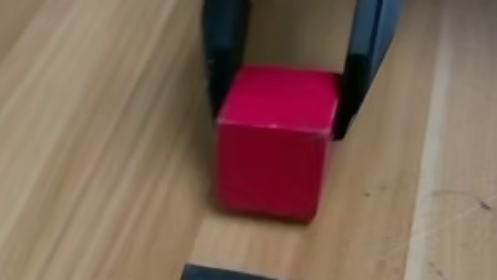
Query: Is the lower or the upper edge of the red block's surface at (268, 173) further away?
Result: The lower edge.
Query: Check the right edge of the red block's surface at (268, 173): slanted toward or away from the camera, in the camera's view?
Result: Toward the camera.
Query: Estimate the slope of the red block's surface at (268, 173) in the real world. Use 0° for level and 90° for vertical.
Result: 83°.
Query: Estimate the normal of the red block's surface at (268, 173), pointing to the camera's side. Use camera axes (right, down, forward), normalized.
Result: [-0.22, 0.52, -0.82]
